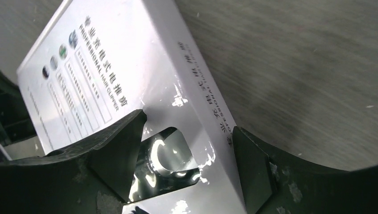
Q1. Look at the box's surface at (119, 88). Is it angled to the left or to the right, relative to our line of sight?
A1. to the left

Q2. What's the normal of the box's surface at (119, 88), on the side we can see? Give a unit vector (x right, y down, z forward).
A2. [-0.47, 0.11, -0.88]

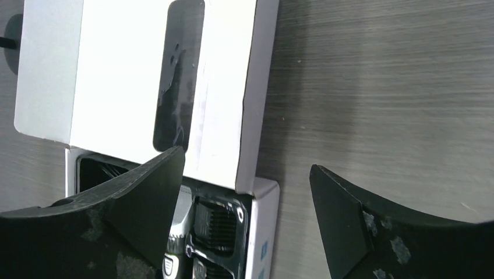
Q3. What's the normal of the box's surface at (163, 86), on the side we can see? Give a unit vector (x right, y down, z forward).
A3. [-0.42, 0.02, -0.91]

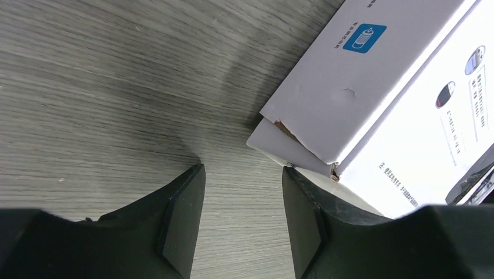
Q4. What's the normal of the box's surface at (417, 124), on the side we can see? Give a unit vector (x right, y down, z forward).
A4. [0.47, 0.45, -0.76]

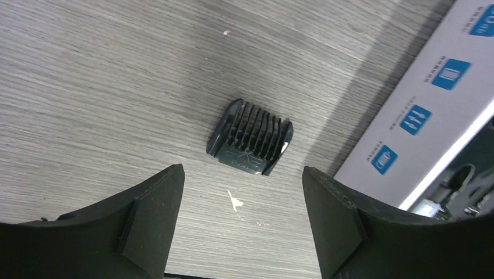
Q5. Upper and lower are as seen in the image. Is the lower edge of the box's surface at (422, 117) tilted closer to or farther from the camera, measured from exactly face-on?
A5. closer to the camera

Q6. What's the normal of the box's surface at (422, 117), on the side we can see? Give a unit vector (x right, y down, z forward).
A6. [-0.91, -0.31, -0.26]

